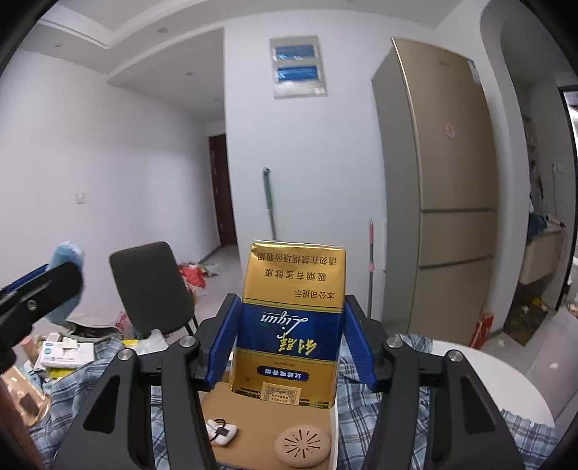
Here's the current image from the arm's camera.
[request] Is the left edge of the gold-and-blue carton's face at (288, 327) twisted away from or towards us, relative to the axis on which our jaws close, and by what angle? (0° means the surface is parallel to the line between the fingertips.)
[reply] away from us by 8°
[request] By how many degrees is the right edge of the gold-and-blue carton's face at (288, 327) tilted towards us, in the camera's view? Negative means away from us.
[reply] 8
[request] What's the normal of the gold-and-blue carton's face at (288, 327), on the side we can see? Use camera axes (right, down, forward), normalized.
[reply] x=-0.13, y=-0.38, z=-0.92
